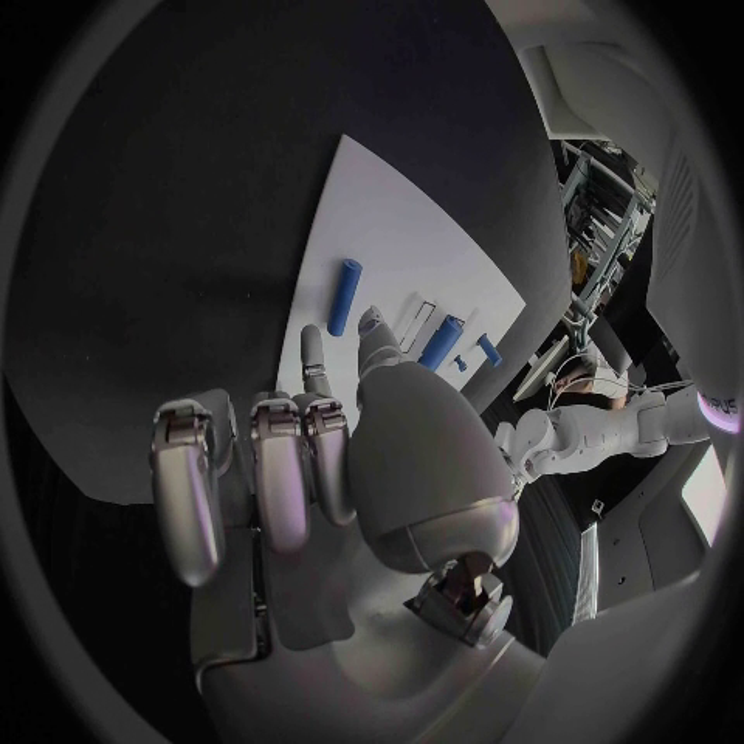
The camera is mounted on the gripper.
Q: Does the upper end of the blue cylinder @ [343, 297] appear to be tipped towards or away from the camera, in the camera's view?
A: Towards.
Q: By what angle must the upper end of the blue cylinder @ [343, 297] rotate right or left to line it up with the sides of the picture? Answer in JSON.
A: {"turn": "left", "degrees": 16}
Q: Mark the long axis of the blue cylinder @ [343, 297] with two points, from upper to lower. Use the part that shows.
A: [354, 260] and [333, 335]
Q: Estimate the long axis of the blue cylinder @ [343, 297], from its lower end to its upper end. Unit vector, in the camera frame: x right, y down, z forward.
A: x=0.37, y=-0.67, z=-0.65
